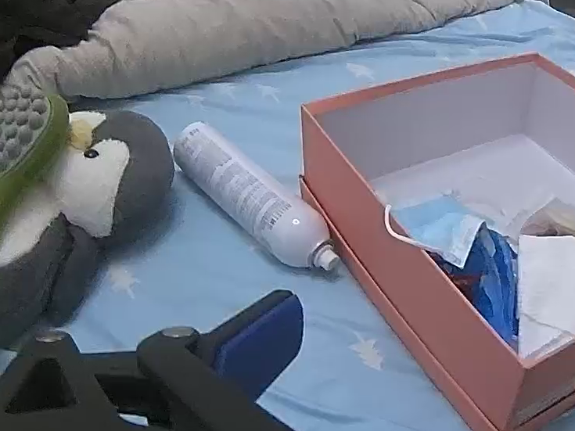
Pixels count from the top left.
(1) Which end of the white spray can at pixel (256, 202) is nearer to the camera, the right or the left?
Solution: right
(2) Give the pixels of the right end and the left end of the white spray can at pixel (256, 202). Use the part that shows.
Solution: (335, 268) and (181, 133)
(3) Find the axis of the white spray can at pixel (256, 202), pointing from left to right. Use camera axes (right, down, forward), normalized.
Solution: [0.66, 0.54, -0.52]
